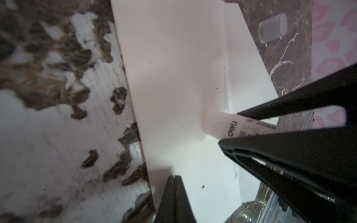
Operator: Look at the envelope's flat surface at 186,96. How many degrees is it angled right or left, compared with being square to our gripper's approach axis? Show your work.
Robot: Normal (right, down, forward): (0.60, 0.07, -0.79)
Fingers: (-0.05, -0.45, 0.89)
Result: 36° right
